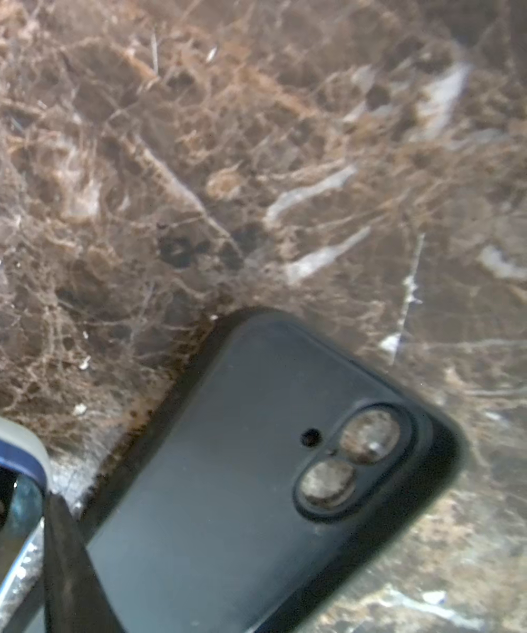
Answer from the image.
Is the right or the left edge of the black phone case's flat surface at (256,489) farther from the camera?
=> the right edge
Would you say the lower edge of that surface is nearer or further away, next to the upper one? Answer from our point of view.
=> further away
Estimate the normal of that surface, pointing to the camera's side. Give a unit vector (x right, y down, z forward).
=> x=0.54, y=0.28, z=-0.79
